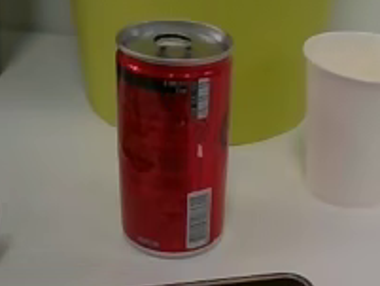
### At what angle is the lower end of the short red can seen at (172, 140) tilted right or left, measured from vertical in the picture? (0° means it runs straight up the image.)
Right by 1 degree

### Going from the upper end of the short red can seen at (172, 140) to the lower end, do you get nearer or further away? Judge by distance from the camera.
Further away

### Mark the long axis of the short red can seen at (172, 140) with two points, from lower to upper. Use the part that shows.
(175, 254) and (170, 21)

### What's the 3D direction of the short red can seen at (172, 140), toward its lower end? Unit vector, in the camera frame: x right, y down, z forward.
[0.00, 0.89, 0.46]

